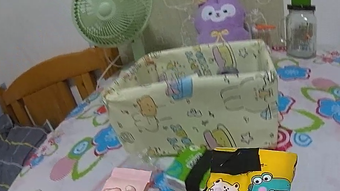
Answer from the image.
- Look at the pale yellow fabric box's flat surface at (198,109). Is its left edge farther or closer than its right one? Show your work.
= Normal (right, down, forward): [-0.23, 0.46, -0.86]
Result: farther
